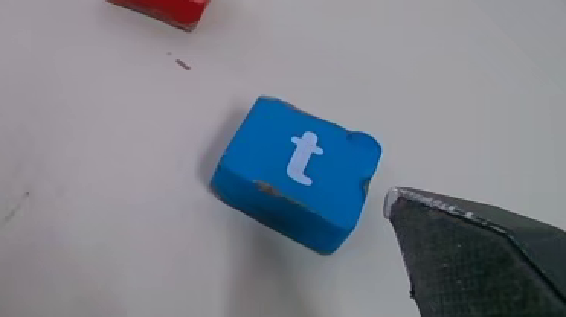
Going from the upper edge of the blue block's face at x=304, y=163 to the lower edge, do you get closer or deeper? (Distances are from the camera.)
closer

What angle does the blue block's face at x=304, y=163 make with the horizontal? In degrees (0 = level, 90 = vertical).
3°

